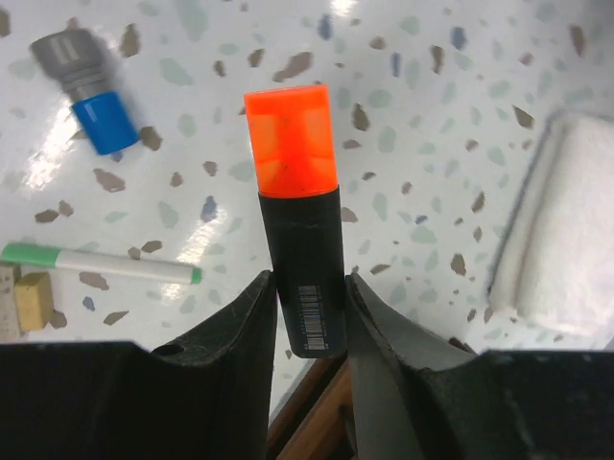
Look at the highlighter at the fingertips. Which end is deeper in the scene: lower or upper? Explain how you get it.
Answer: Ends: upper 285,88; lower 319,359
Axis, lower to upper (right, down, forward): (-0.11, -0.91, -0.39)
Result: Lower.
